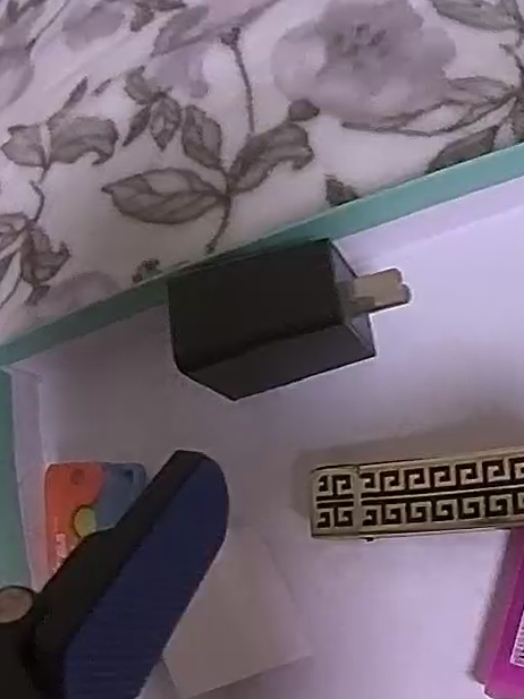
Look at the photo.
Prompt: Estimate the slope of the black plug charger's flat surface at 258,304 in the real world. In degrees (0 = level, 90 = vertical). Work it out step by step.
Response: Normal (right, down, forward): [-0.36, -0.23, -0.90]
Up: [-0.44, -0.25, -0.86]
Result: 5°

